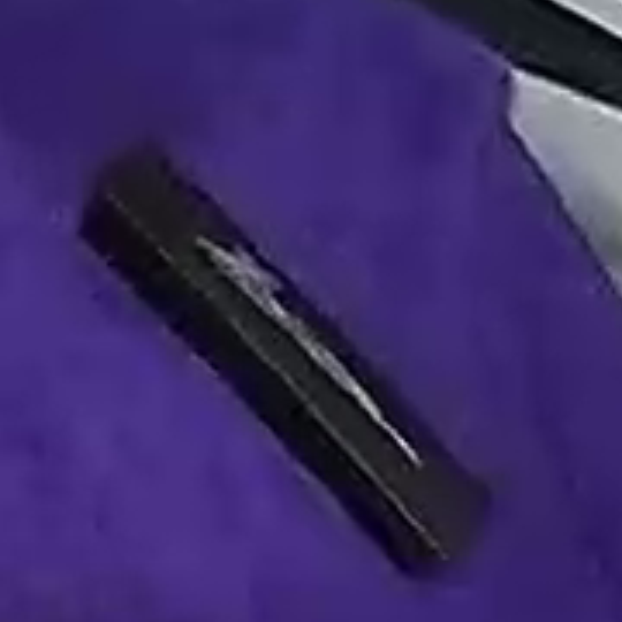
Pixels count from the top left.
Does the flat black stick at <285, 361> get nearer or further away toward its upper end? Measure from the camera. further away
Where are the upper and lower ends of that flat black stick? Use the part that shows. <99, 173> and <462, 556>
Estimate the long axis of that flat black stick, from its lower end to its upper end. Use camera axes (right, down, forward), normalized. x=-0.71, y=-0.69, z=0.15
